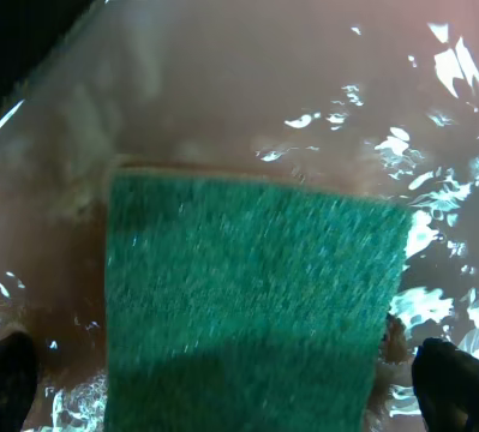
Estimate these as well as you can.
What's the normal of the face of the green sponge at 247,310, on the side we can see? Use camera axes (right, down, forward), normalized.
x=0.09, y=0.10, z=-0.99
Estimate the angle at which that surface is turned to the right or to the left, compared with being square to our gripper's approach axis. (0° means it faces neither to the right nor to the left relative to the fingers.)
Right by 3 deg
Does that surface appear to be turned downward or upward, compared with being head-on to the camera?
Down
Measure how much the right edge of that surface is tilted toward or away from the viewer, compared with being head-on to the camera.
Away by 7 deg
